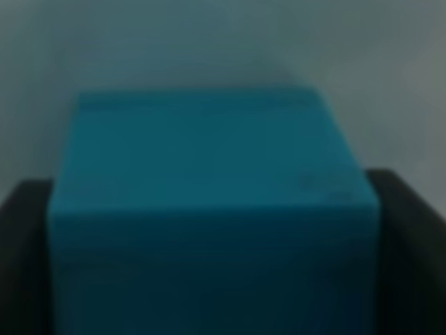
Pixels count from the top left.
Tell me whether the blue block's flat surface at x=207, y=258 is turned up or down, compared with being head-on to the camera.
down
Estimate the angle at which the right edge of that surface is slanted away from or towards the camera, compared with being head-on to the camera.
5 degrees away from the camera
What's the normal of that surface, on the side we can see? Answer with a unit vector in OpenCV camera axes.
[0.10, 0.38, -0.92]
